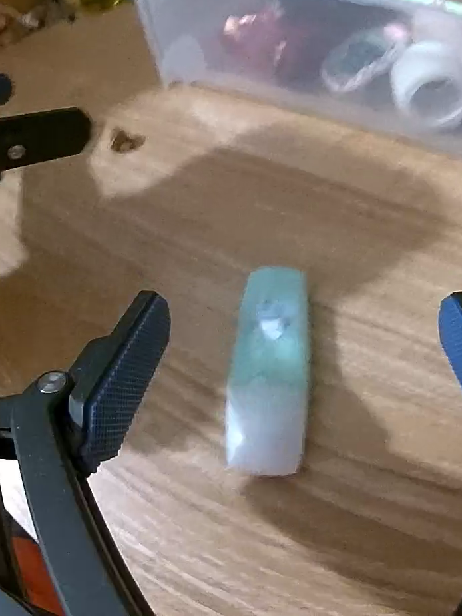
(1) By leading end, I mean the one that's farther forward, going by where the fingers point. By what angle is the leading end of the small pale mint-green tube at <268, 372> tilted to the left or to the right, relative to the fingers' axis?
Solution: 1 degree right.
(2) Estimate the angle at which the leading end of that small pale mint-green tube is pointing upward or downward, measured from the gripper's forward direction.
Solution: 35 degrees up.
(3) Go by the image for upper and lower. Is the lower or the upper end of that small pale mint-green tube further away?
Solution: Upper.
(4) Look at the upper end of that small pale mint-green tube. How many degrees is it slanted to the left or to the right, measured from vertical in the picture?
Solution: 3 degrees right.
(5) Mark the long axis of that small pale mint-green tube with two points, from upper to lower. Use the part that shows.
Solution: <273, 266> and <264, 476>
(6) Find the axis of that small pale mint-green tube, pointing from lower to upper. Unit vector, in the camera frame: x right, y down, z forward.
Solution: (0.10, -0.91, 0.41)
